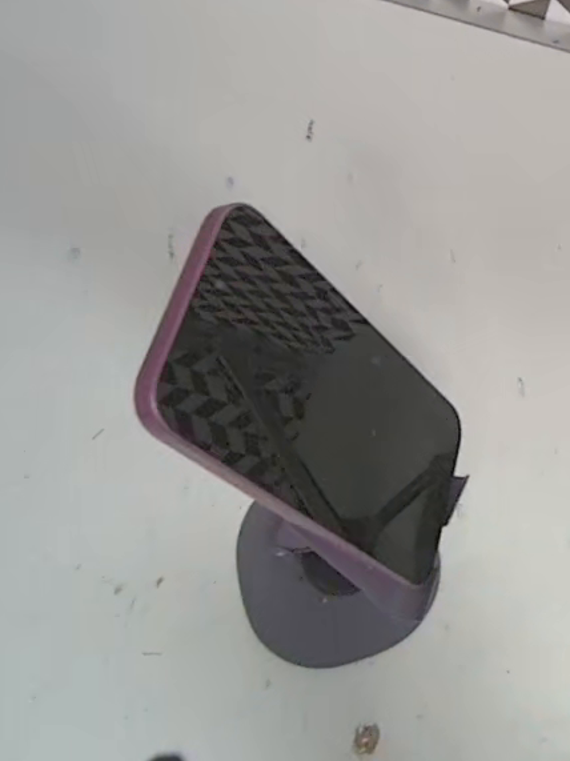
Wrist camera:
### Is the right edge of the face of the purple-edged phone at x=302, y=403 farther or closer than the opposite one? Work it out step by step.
Normal (right, down, forward): (0.77, -0.09, -0.63)
Result: Farther.

